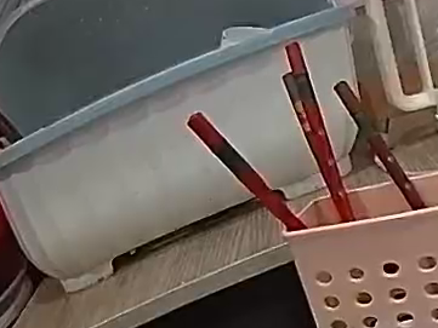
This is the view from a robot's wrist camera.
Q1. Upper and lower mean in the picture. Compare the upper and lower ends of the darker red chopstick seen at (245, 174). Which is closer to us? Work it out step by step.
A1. Ends: upper (189, 115); lower (303, 232)
Axis, lower to upper (right, down, forward): x=-0.70, y=-0.70, z=-0.15
Result: Upper.

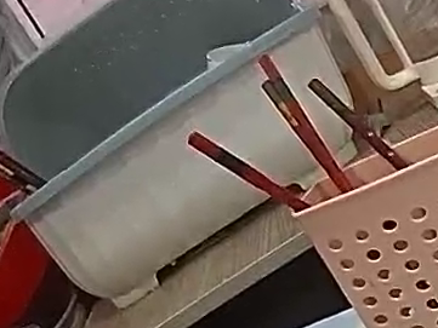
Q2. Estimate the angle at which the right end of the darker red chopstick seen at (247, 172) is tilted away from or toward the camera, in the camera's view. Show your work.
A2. Ends: right (306, 209); left (188, 135)
Axis, left to right (right, down, forward): x=0.84, y=0.52, z=0.12
Result: Away by 9°.

